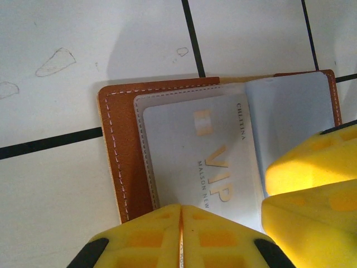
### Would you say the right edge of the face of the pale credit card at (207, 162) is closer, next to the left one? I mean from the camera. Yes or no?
No

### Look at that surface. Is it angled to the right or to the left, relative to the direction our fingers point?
To the right

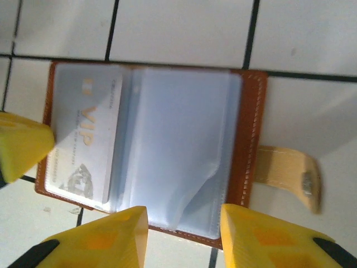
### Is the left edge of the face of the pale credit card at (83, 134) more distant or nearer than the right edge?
More distant

